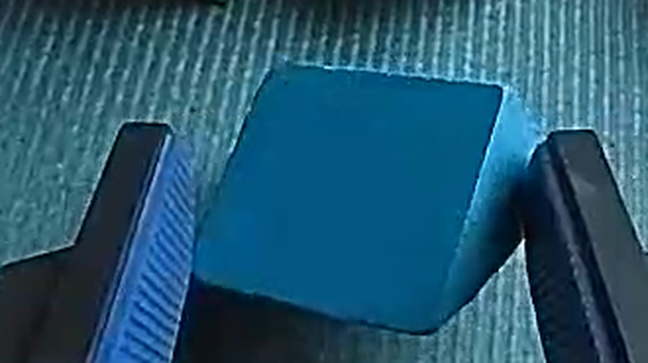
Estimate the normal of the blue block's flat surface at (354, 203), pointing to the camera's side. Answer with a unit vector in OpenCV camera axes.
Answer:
x=-0.33, y=-0.31, z=-0.89
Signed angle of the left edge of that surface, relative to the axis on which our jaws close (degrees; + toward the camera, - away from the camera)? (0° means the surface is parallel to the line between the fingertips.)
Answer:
-19
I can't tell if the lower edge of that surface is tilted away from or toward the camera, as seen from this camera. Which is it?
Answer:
Toward the camera
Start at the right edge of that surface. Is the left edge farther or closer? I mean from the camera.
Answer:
Farther
